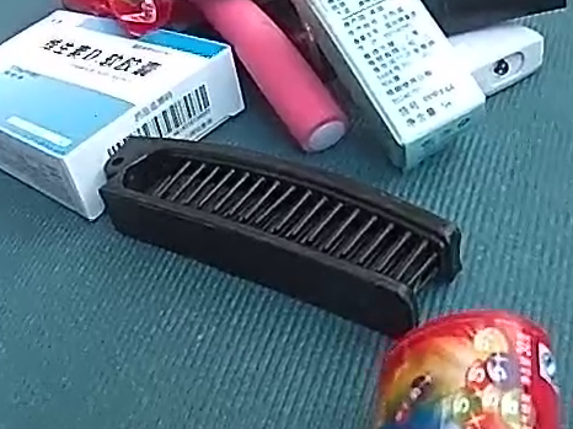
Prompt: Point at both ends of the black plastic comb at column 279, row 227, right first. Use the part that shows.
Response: column 453, row 290 and column 105, row 170

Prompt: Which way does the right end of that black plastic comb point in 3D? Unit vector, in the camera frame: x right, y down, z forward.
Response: [0.79, 0.27, -0.56]

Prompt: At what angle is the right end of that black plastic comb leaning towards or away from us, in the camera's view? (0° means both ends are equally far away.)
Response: Towards us by 36 degrees

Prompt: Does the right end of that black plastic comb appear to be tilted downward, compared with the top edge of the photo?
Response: Yep

